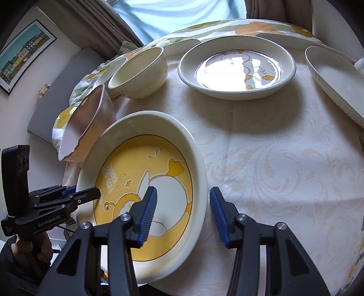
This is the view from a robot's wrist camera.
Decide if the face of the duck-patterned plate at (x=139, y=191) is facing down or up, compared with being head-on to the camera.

up

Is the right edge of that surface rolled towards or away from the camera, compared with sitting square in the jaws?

towards

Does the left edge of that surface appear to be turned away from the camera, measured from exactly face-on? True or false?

true

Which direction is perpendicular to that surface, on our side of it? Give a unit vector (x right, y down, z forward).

x=-0.36, y=-0.40, z=-0.84

